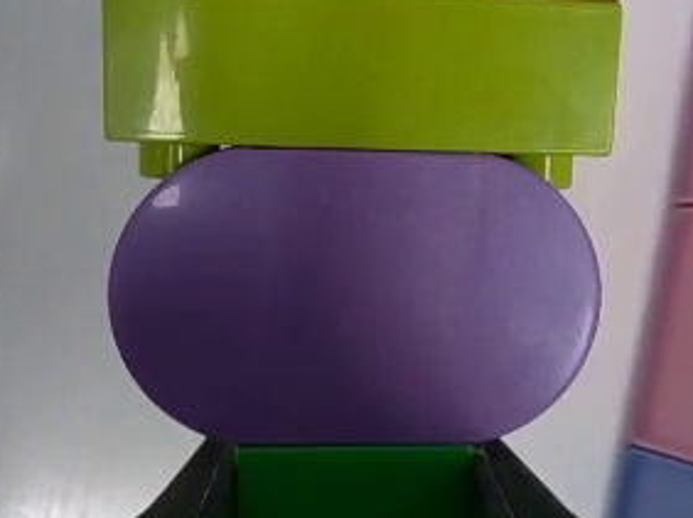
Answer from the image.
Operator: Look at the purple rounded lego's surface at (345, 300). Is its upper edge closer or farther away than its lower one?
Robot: Closer.
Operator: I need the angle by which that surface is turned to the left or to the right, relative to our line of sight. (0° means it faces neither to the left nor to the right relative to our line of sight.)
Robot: 2 degrees right.
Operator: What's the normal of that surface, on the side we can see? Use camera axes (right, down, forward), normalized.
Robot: x=0.04, y=0.14, z=-0.99
